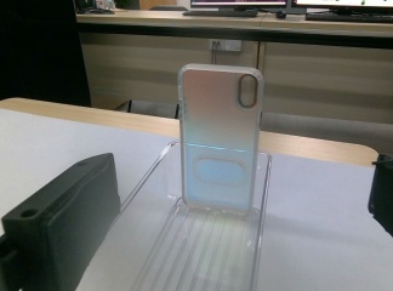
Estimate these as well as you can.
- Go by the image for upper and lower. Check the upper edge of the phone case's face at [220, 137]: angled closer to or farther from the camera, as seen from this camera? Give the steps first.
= Normal (right, down, forward): x=-0.25, y=0.47, z=-0.85
Result: closer to the camera
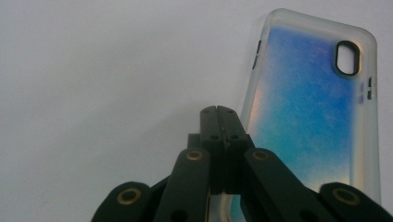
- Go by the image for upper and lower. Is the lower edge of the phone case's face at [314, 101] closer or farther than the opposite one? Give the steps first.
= Normal (right, down, forward): x=0.06, y=-0.36, z=-0.93
Result: closer
